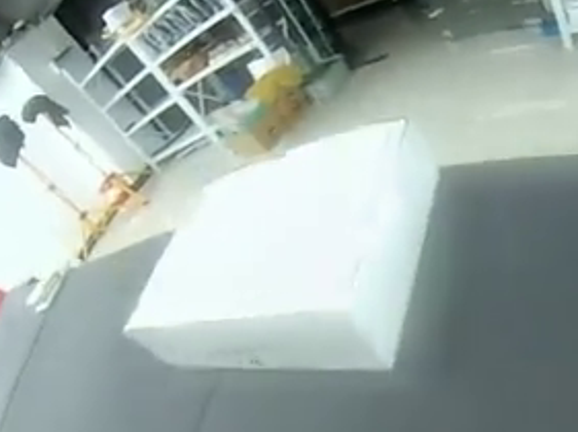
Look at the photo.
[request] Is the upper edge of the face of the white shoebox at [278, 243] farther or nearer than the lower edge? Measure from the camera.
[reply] Farther.
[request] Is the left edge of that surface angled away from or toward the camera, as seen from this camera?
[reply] Away.
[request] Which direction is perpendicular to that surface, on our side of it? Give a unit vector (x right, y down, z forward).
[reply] x=-0.56, y=-0.68, z=-0.47
